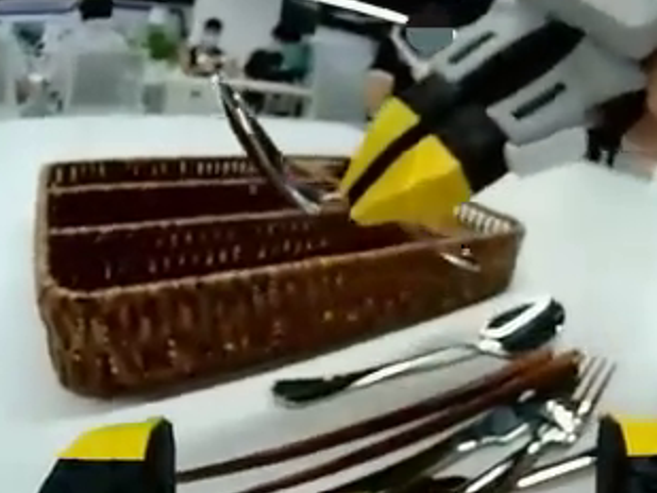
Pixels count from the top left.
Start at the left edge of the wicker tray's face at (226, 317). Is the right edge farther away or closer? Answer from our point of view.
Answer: farther away
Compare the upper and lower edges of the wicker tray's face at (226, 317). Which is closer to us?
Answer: upper
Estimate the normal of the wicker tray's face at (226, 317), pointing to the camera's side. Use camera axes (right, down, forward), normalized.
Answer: [0.56, 0.31, -0.77]
